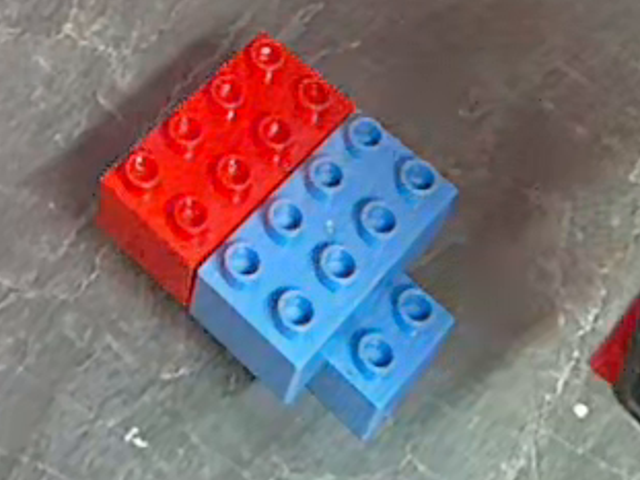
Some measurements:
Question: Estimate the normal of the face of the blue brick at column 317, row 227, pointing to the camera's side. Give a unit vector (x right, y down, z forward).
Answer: x=0.17, y=-0.49, z=-0.86

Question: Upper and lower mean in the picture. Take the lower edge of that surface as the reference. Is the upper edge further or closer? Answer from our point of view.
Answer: further

